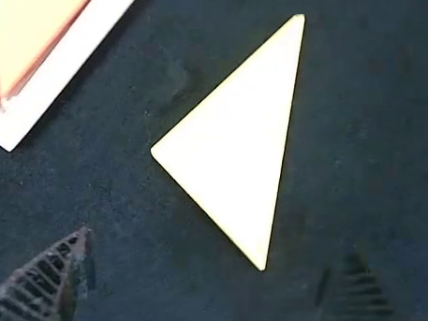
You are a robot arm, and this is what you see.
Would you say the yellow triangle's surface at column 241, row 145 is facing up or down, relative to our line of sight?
down
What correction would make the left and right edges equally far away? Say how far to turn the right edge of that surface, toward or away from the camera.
turn it 17 deg toward the camera
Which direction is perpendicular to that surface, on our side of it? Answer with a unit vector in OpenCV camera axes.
(0.23, 0.27, -0.94)
